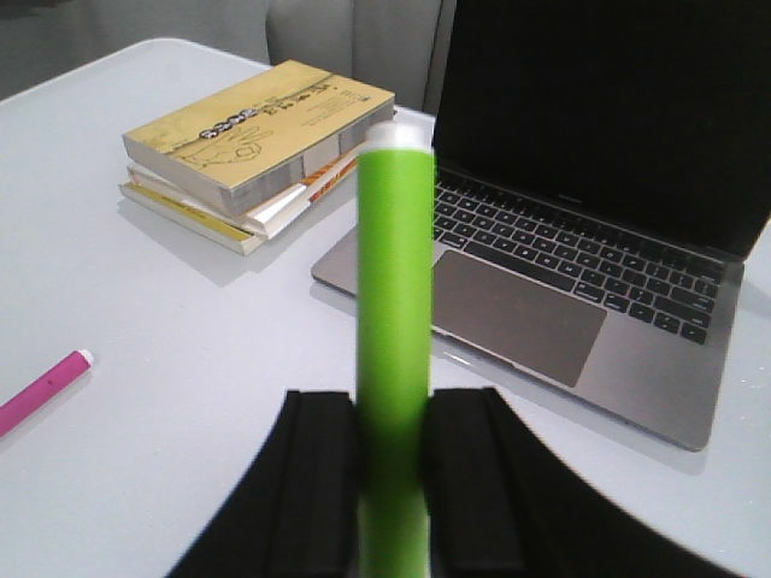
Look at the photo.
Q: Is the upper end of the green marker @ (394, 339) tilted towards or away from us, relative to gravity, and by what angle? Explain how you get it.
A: Ends: upper (397, 122); lower (391, 577)
Axis, lower to upper (right, down, forward): (0.01, -0.99, -0.13)
Up: (0.01, -0.71, -0.71)
Result: 38° away from us
